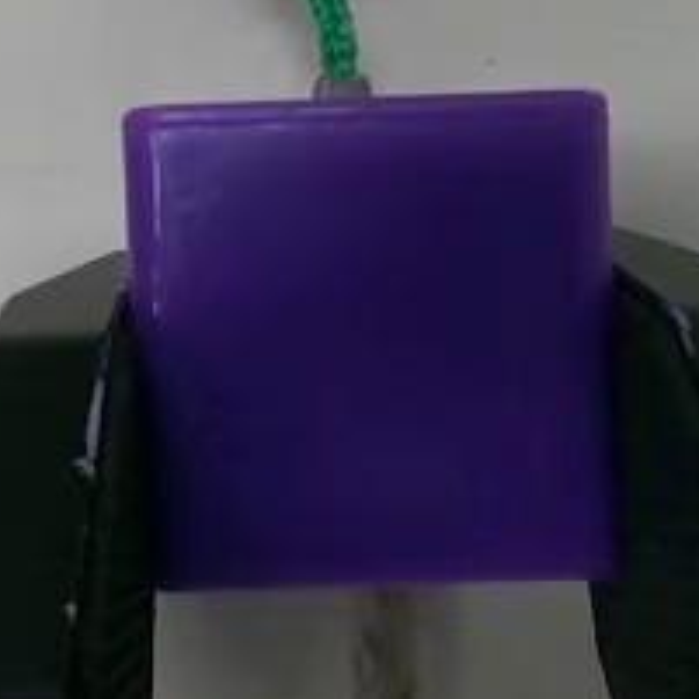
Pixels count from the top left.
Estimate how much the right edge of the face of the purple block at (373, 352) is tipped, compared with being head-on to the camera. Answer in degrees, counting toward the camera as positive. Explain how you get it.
Normal (right, down, forward): x=0.07, y=0.11, z=-0.99
Result: -5
